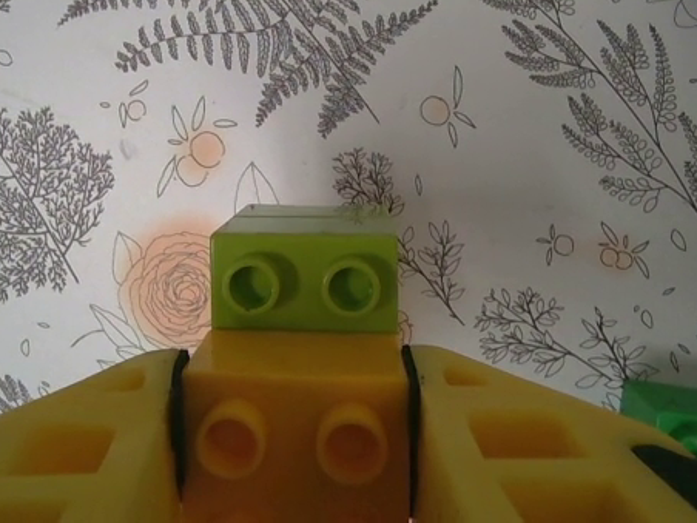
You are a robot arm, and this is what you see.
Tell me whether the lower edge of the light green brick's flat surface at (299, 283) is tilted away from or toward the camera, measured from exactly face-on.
Away from the camera
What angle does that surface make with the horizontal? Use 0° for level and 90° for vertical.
5 deg
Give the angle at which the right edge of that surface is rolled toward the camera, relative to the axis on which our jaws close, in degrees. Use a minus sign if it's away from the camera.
4
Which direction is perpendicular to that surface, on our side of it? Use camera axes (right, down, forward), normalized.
x=0.02, y=0.16, z=-0.99
